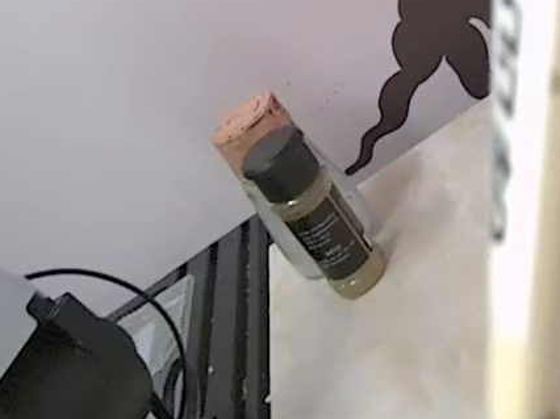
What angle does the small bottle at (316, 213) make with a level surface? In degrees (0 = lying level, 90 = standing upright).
89°
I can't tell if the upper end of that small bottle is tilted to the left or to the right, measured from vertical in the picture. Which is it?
left
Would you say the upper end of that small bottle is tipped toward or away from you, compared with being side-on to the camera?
toward
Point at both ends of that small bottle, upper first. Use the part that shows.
(262, 139) and (370, 288)
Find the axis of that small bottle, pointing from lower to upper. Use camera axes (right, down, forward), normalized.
(-0.57, -0.73, -0.38)
